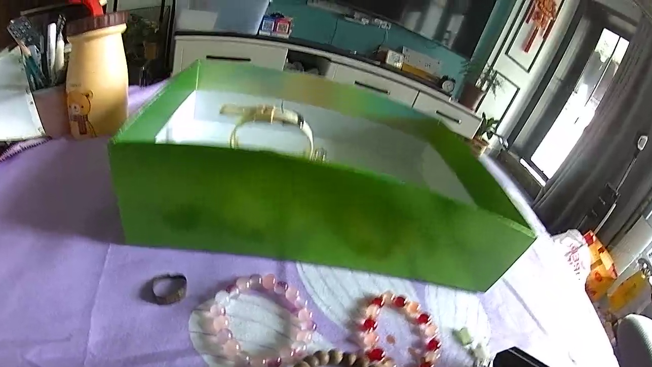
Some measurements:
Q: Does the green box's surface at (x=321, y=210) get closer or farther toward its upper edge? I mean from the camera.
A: closer
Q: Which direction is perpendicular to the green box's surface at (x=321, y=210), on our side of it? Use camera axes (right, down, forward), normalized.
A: (0.10, 0.56, -0.82)
